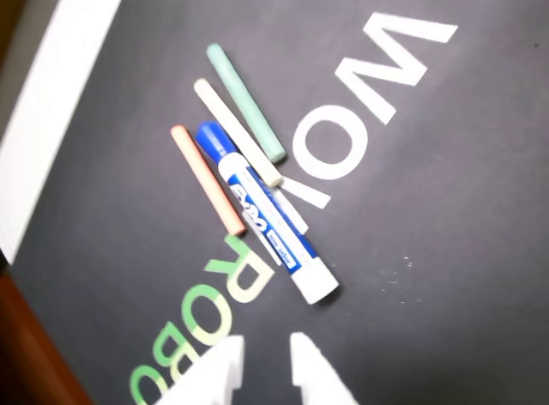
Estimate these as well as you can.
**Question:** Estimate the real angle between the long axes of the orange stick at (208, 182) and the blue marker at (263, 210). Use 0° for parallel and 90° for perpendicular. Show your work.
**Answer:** Ends: lower (239, 234); upper (175, 126)
Axis, upper to lower (right, down, forward): [0.52, 0.82, -0.22]
Other ends: upper (201, 124); lower (325, 296)
Other axis, lower to upper: [-0.57, -0.77, 0.28]
Result: 5°.

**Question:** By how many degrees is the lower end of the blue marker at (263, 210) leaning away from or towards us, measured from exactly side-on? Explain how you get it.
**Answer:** Ends: lower (325, 296); upper (201, 124)
Axis, upper to lower (right, down, forward): [0.57, 0.77, -0.28]
Result: Towards by 18°.

